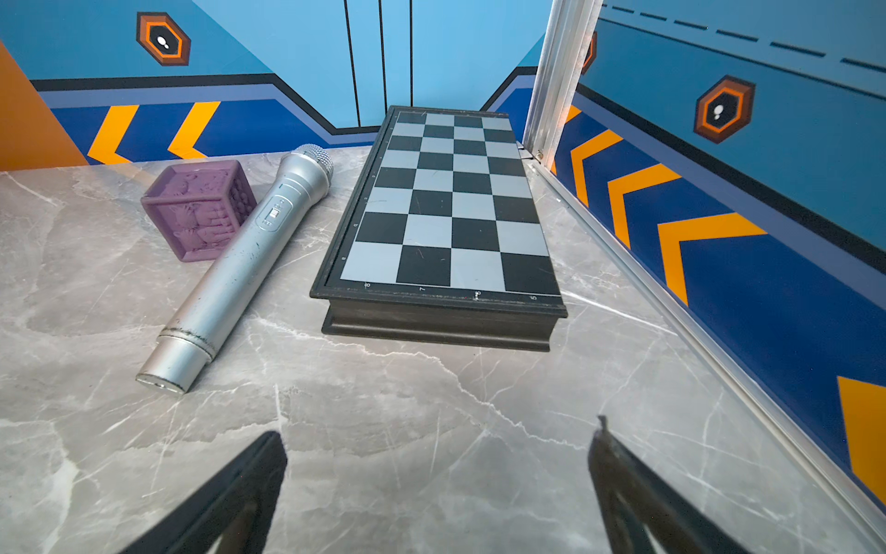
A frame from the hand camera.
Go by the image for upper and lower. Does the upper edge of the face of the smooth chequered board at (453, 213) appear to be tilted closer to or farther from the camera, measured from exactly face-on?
farther from the camera
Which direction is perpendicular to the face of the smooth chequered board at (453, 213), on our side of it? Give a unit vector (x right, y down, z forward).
[0.06, -0.70, -0.71]
